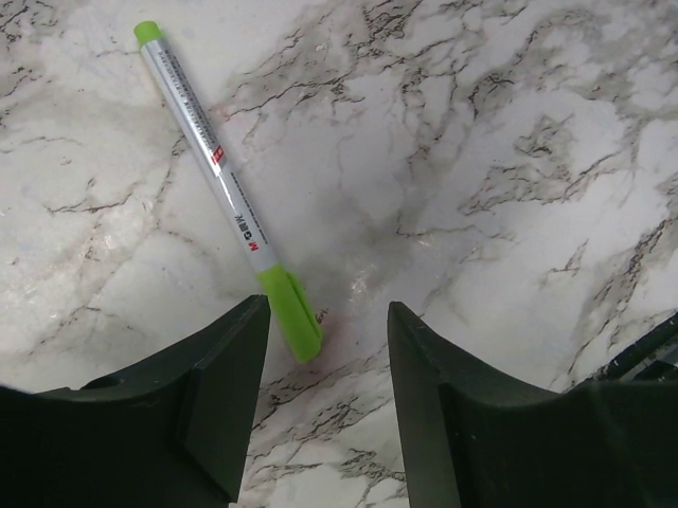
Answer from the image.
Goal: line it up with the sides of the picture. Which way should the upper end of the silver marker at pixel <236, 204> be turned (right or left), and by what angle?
turn it right by 28 degrees

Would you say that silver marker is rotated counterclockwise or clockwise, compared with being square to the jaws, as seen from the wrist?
counterclockwise

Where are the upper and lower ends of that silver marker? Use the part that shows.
<139, 23> and <317, 355>

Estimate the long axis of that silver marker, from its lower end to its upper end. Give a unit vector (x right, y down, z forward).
[-0.45, -0.88, -0.13]

